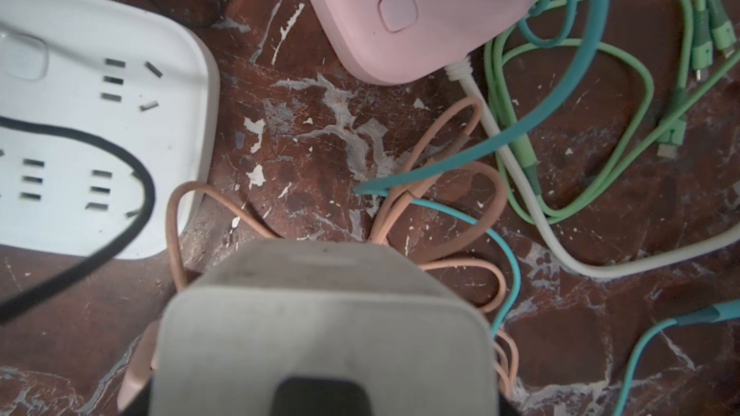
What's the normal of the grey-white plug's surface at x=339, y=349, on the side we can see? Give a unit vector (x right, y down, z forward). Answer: (0.19, 0.12, -0.97)
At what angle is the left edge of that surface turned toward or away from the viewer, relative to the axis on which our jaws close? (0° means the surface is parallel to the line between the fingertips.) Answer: 1 deg toward the viewer
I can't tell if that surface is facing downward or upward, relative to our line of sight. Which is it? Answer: downward
